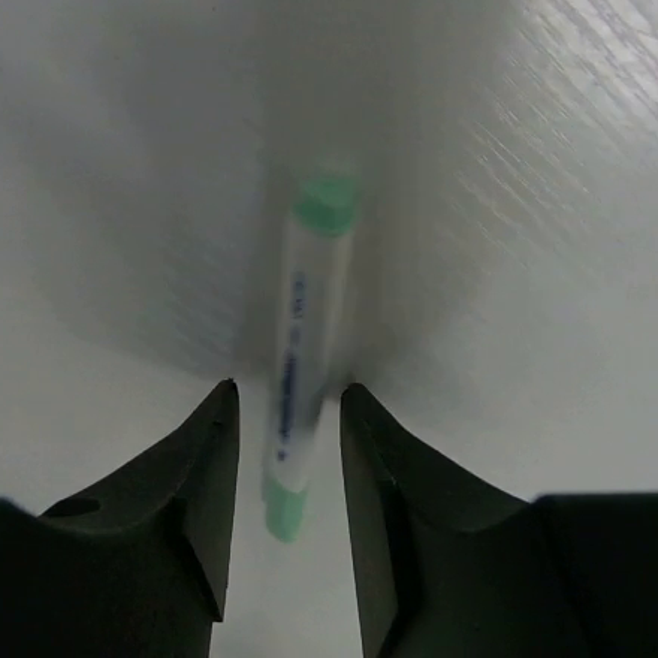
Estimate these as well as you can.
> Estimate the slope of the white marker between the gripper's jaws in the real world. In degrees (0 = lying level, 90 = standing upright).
4 degrees
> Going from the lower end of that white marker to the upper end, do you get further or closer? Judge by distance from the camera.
closer
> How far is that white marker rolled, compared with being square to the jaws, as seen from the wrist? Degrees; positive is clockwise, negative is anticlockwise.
7
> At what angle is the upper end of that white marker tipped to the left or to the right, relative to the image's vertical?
right by 9 degrees
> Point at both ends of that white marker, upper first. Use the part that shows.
<334, 171> and <275, 540>
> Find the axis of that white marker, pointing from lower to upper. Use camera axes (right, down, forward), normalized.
(0.14, -0.78, -0.61)
